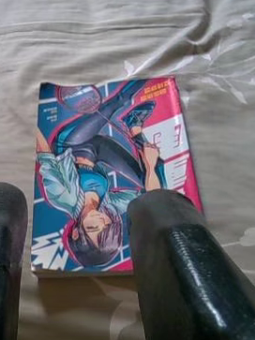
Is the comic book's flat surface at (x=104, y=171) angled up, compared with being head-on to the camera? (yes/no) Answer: yes
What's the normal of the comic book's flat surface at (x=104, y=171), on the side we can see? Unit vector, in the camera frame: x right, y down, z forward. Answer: x=0.02, y=-0.53, z=-0.85
